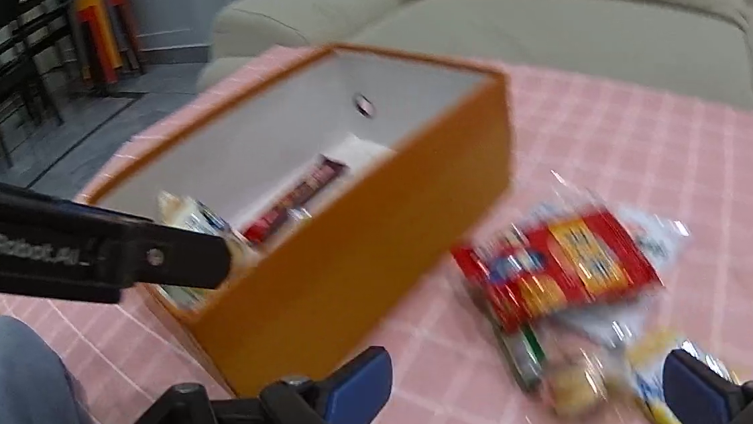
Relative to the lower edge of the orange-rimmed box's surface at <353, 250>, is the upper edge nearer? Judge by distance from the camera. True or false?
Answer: true
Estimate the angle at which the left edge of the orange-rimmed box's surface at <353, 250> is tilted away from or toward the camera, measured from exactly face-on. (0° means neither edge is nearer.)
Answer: 46° toward the camera
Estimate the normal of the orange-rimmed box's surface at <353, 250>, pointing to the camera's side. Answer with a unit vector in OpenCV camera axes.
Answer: [0.71, 0.29, -0.64]
